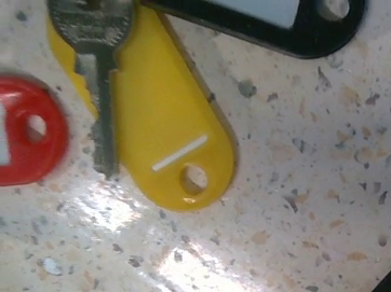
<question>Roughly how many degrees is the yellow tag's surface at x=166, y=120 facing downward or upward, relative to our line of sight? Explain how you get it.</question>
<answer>Normal (right, down, forward): x=-0.33, y=0.00, z=-0.94
Result: 3 degrees up</answer>
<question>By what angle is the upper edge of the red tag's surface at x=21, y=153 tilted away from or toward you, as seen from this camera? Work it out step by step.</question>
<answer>Normal (right, down, forward): x=-0.35, y=-0.09, z=-0.93
Result: 3 degrees away</answer>
